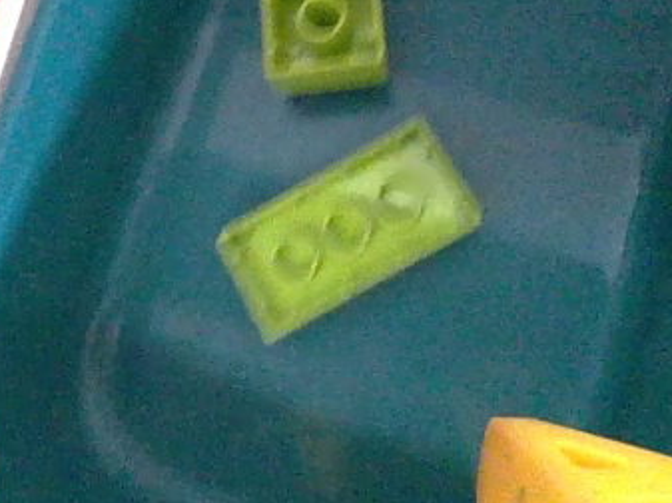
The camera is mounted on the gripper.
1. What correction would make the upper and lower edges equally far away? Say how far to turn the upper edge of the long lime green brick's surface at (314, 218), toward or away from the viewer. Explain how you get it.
Normal (right, down, forward): [-0.12, -0.07, -0.99]
Result: Turn it toward the viewer by 7 degrees.
